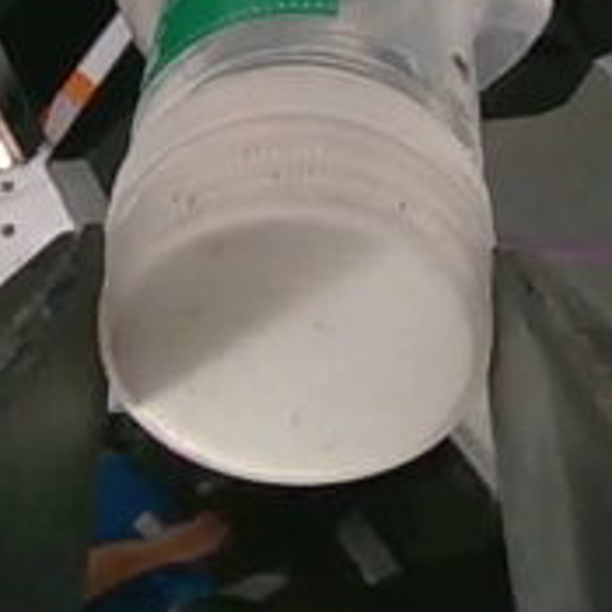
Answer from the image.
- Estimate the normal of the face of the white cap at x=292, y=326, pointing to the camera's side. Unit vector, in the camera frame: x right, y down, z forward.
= x=-0.04, y=0.63, z=-0.78
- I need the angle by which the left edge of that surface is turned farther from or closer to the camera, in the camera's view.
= farther from the camera by 4 degrees
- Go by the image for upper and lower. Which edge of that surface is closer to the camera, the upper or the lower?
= the upper edge
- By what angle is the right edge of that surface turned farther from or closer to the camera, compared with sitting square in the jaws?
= closer to the camera by 2 degrees
